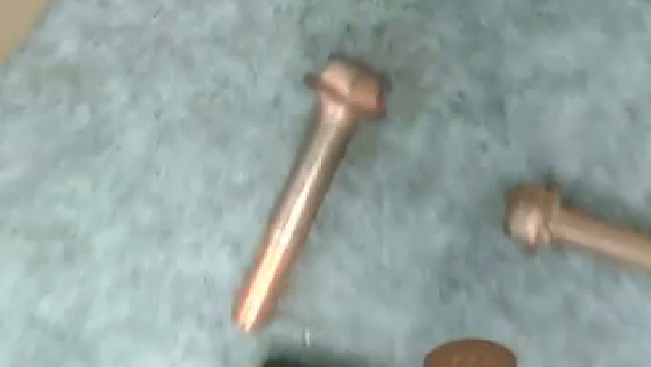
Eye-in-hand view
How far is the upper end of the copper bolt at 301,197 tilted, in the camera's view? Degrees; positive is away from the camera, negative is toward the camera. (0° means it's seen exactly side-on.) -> -22
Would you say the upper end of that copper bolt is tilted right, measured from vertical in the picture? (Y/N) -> Y
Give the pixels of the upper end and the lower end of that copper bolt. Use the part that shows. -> 360,64 and 243,330
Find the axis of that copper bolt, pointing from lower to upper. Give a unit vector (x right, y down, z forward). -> x=0.39, y=-0.85, z=-0.34
